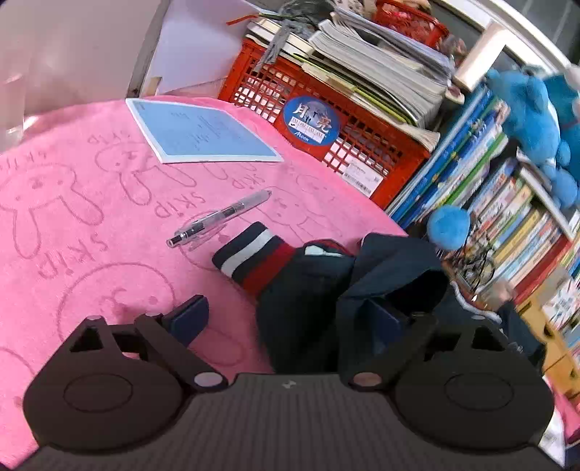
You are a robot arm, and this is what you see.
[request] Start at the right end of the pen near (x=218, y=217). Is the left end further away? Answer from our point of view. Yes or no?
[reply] No
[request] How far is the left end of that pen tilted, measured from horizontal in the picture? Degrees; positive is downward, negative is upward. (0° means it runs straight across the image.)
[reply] 26
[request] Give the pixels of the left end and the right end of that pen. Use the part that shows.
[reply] (x=167, y=244) and (x=271, y=192)
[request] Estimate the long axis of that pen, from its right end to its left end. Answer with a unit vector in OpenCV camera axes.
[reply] [-0.42, 0.35, -0.84]
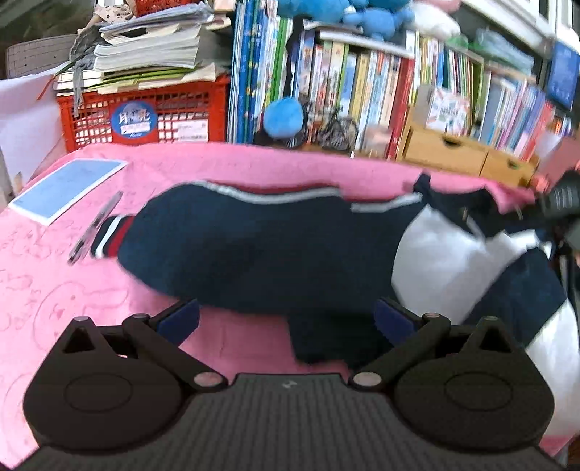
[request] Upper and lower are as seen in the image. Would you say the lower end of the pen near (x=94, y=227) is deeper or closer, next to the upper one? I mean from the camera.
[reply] Closer
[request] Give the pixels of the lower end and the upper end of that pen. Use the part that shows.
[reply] (x=70, y=265) and (x=121, y=190)
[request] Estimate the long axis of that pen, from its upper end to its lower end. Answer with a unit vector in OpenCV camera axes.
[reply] [0.07, 0.64, -0.77]
